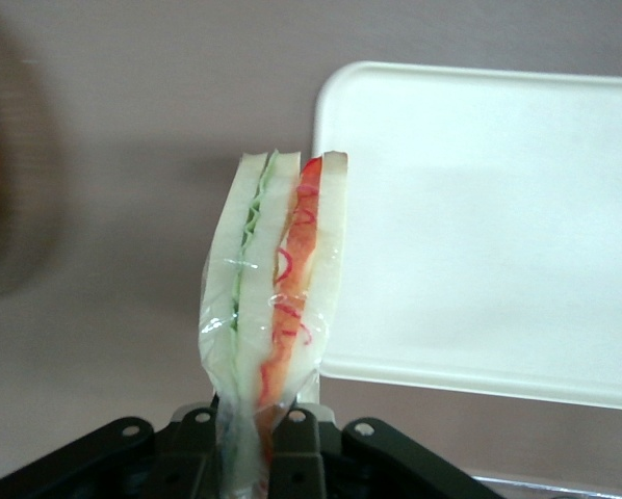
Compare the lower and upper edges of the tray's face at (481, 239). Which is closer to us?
the upper edge
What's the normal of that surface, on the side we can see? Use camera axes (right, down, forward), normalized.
[-0.05, 0.35, -0.94]
